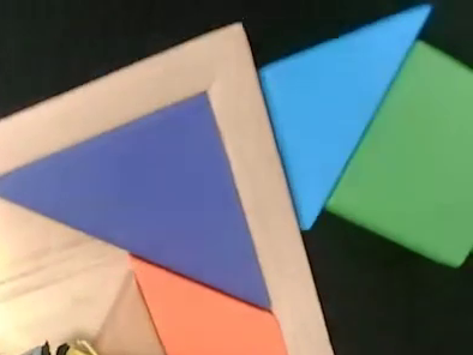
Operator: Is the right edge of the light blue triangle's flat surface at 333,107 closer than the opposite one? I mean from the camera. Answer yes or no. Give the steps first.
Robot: Normal (right, down, forward): (0.25, 0.14, -0.96)
Result: no
